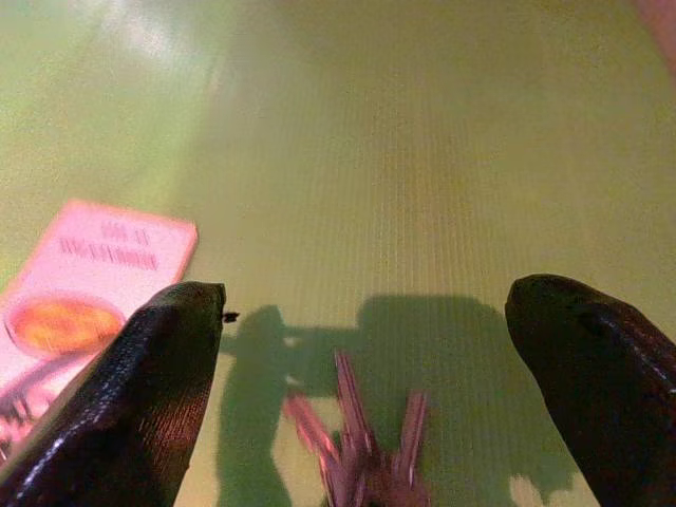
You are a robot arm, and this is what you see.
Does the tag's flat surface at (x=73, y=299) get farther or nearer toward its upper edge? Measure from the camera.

Farther

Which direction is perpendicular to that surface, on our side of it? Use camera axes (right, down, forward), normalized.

(0.11, -0.52, -0.85)

